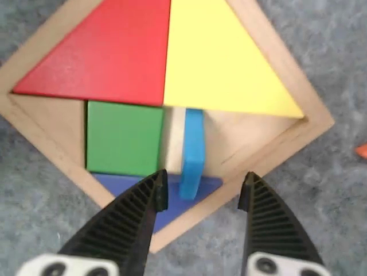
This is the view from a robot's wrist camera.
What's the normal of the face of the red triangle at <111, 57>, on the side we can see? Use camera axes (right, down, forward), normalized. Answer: x=0.01, y=0.28, z=-0.96
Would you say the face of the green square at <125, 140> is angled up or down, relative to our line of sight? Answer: Down
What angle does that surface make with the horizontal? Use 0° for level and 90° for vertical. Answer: 0 deg
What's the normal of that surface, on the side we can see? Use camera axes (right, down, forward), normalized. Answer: x=0.01, y=0.30, z=-0.95
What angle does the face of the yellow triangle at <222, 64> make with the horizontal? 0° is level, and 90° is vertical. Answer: 0 deg
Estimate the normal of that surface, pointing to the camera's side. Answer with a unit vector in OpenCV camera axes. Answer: x=0.02, y=0.30, z=-0.96
